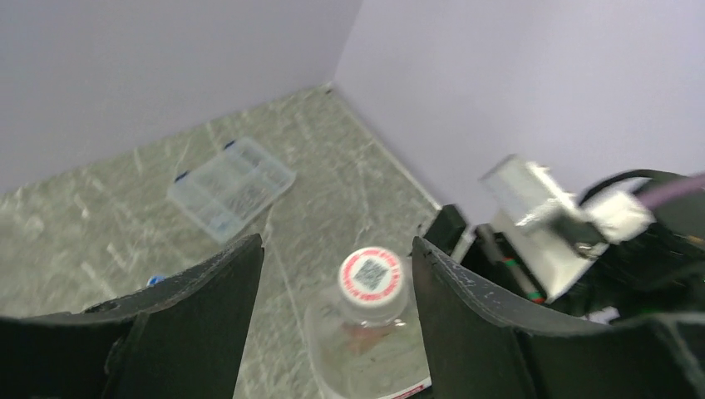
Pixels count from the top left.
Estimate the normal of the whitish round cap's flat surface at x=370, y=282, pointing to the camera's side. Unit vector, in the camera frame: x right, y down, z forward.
x=-0.04, y=-0.35, z=-0.94

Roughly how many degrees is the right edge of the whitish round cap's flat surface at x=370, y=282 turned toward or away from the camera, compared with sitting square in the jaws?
toward by 2 degrees

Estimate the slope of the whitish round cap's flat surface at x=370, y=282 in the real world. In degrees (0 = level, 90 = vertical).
27 degrees

